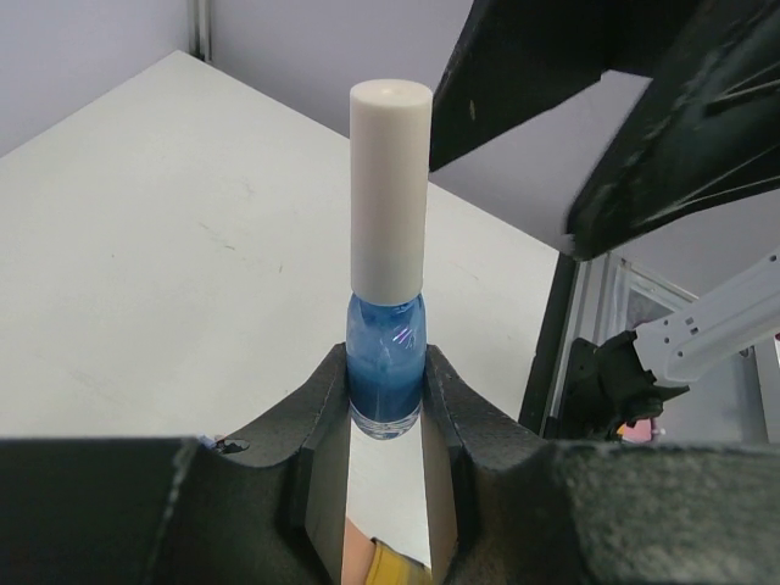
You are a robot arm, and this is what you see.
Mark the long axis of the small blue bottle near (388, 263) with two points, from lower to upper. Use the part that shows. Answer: (387, 438) and (389, 79)
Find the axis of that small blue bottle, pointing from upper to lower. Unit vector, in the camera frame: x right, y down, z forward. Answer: x=-0.01, y=0.83, z=0.56
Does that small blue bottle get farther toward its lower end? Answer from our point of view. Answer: Yes.
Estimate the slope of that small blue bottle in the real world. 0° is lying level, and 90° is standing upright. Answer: 63°.
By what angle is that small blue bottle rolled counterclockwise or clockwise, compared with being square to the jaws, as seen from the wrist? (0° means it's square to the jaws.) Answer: 1° clockwise.
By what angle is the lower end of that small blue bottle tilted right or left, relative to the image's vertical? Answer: 0°.
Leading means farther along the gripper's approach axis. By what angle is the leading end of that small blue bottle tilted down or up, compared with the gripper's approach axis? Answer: 74° up.
